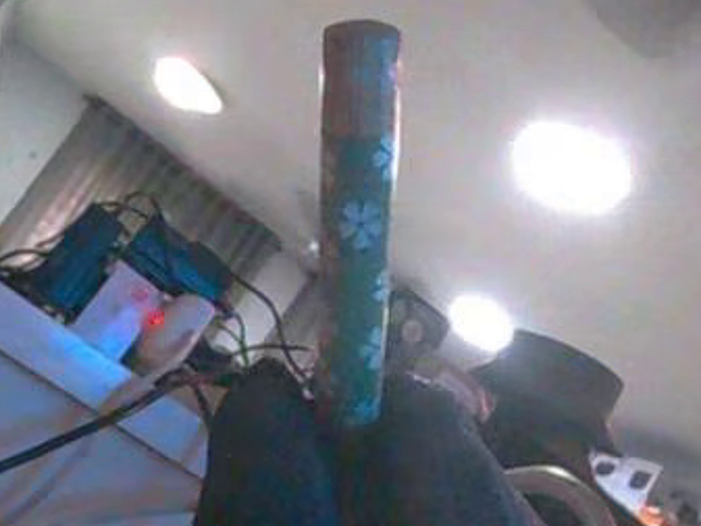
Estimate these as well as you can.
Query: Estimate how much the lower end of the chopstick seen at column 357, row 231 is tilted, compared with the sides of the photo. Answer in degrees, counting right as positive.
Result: -1
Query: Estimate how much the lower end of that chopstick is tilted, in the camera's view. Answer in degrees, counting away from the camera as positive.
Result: 2
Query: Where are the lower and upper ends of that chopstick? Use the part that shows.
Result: column 354, row 429 and column 360, row 21
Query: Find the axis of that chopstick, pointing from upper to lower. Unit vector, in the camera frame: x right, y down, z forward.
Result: (-0.01, 1.00, 0.07)
